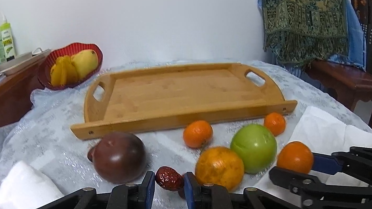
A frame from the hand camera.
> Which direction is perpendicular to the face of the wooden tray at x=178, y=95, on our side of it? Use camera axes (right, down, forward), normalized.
[-0.01, -0.89, -0.45]
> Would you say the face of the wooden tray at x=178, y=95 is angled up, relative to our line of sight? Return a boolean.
true
